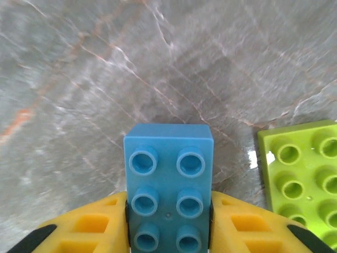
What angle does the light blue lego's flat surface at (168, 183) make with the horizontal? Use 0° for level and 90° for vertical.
3 degrees.
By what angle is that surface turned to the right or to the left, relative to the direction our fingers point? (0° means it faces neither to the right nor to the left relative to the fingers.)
4 degrees left.
